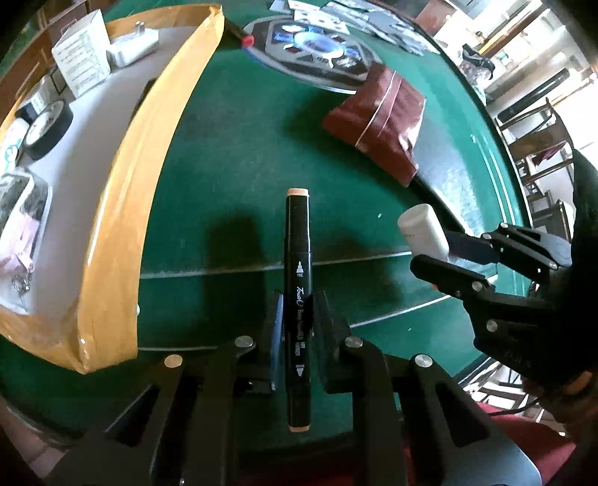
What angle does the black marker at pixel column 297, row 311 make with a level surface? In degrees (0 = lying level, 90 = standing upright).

1 deg

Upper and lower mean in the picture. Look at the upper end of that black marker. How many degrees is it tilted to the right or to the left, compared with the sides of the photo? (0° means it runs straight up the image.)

0 deg

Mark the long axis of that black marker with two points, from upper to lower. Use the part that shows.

column 297, row 188 and column 298, row 431

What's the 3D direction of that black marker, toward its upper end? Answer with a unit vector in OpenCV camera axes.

(-0.01, -0.98, 0.18)

